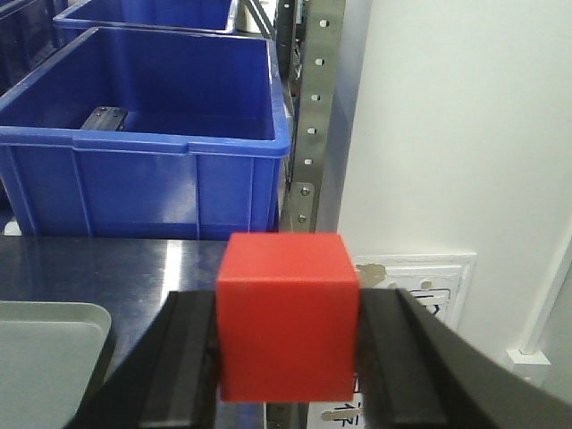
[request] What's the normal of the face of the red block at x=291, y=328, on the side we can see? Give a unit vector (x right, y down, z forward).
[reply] (0.09, 0.43, -0.90)
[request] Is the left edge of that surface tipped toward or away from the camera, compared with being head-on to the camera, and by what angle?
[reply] Toward the camera by 7°
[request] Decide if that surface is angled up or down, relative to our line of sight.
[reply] Down
